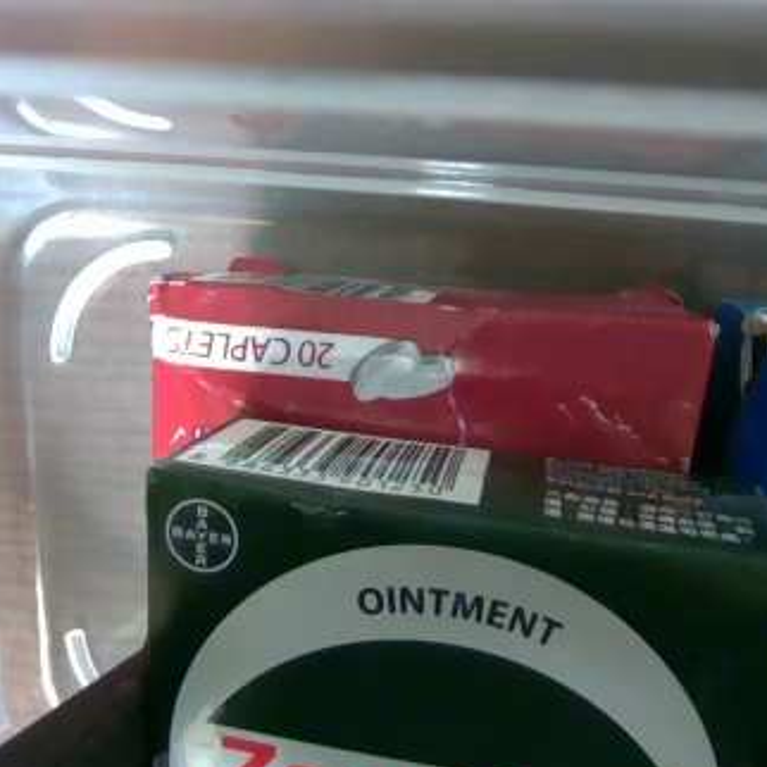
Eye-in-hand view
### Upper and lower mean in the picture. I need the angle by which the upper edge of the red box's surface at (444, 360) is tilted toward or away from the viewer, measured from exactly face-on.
Toward the viewer by 4°.

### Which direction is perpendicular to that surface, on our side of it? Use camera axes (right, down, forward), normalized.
[-0.17, 0.10, -0.98]

